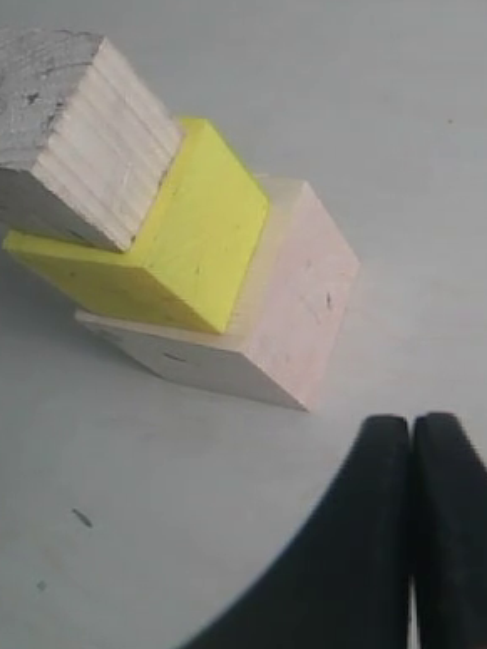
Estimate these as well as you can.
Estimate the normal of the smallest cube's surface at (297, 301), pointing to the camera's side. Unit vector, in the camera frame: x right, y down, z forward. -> [0.85, 0.20, -0.49]
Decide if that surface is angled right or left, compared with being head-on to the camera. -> right
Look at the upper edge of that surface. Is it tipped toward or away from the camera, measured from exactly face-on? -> toward the camera
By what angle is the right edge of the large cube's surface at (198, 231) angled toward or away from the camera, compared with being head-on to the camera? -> away from the camera by 55 deg
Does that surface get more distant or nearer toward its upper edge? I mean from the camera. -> nearer
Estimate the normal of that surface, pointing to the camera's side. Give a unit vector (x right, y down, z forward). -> [0.84, 0.19, -0.50]
